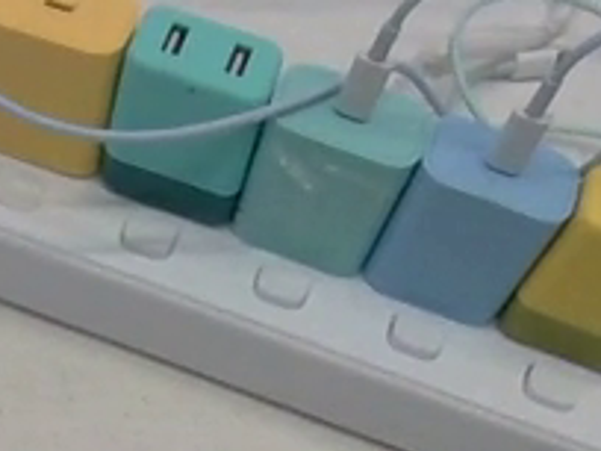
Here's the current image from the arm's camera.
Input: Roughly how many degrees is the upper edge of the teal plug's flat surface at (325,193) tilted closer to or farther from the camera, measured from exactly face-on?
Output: 38° closer.
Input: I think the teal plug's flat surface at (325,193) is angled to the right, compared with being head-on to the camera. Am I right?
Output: Nope.
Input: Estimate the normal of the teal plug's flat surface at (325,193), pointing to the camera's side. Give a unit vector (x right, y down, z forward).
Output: [-0.21, 0.62, -0.76]
